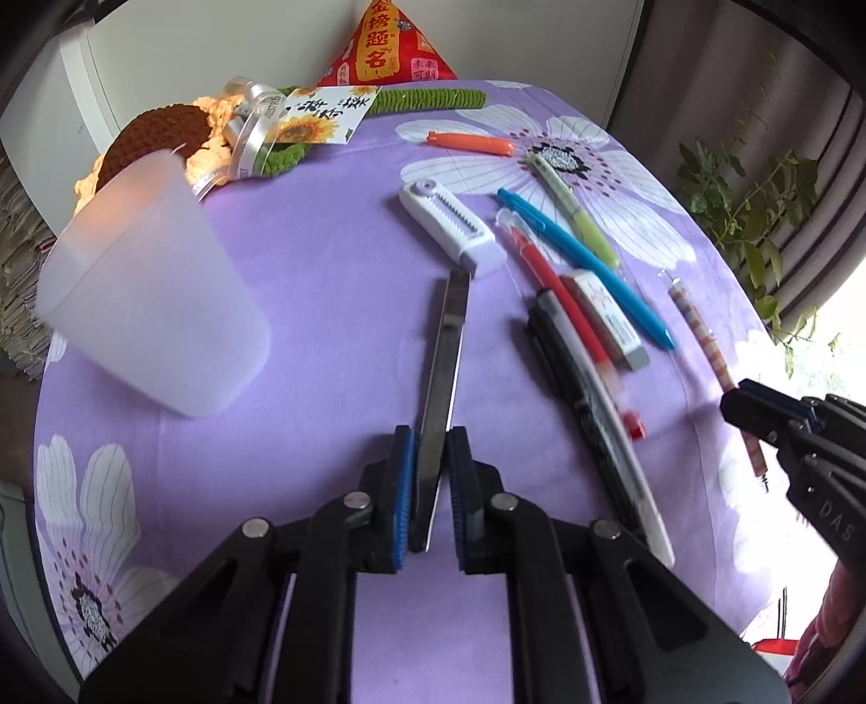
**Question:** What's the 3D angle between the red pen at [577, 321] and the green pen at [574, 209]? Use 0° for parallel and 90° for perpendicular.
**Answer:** 9°

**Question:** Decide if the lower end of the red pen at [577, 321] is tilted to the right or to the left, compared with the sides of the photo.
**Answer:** Right

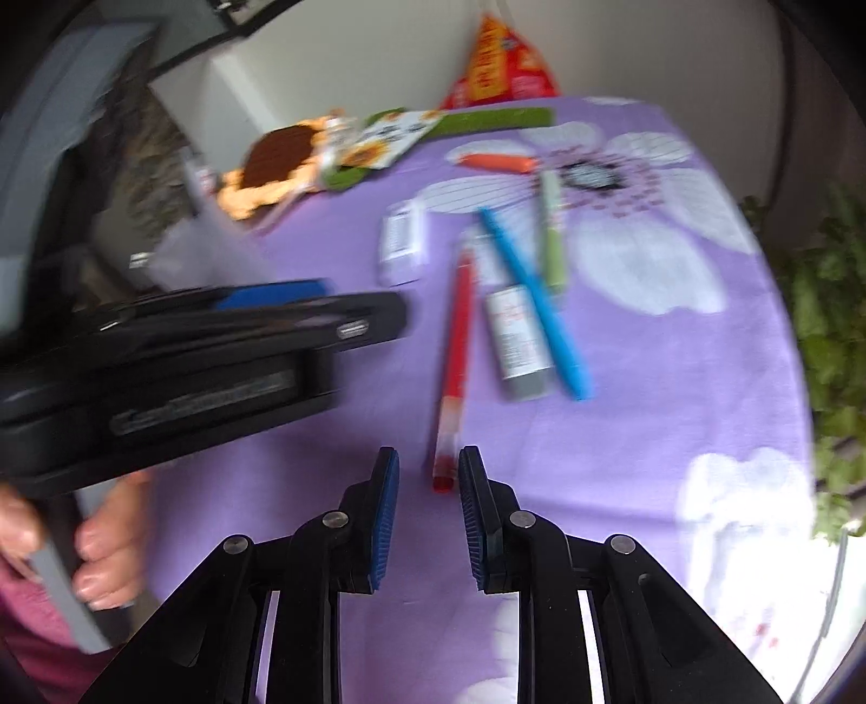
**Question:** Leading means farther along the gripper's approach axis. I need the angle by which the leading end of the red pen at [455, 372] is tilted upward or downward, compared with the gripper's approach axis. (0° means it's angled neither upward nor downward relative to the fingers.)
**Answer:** Up by 49°

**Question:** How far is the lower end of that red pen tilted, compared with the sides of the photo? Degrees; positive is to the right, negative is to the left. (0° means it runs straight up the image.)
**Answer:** -6

